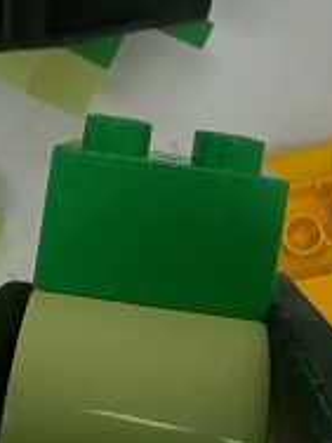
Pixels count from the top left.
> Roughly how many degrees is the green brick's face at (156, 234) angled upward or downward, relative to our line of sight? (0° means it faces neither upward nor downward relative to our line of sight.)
5° up
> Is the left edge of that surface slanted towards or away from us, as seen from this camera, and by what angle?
2° away
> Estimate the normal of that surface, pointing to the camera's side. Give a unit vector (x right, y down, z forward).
x=-0.02, y=-0.11, z=-0.99
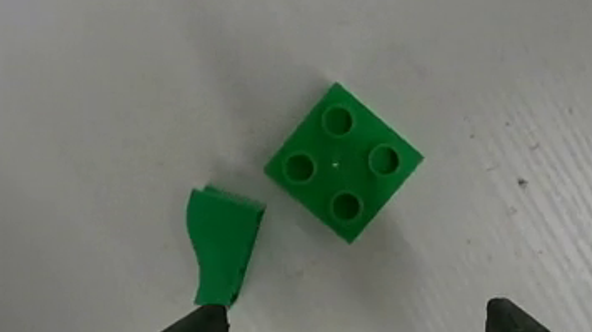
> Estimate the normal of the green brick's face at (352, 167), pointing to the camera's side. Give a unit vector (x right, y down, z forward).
x=-0.10, y=0.03, z=-0.99
